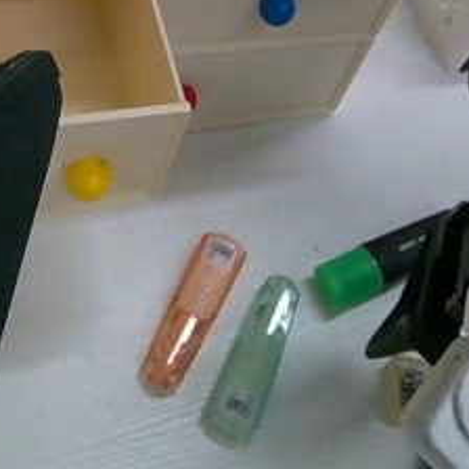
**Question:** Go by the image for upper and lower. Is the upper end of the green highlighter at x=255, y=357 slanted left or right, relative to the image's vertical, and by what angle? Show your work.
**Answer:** Ends: upper x=286, y=278; lower x=221, y=443
Result: Right by 22 degrees

